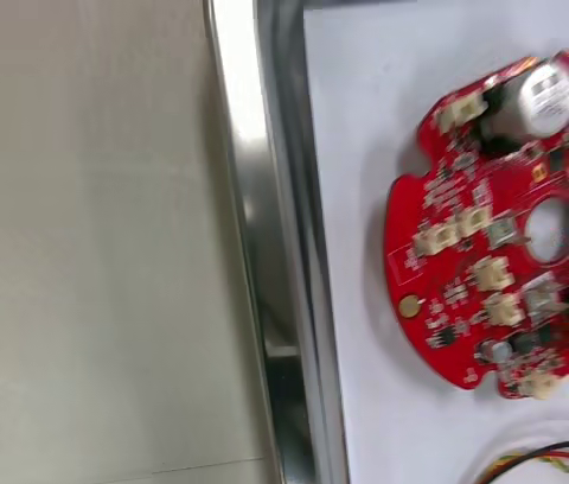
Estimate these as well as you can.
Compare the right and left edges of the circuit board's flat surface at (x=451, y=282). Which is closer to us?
the left edge

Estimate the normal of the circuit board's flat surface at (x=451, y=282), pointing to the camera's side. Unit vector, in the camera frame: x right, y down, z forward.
(0.09, -0.02, -1.00)

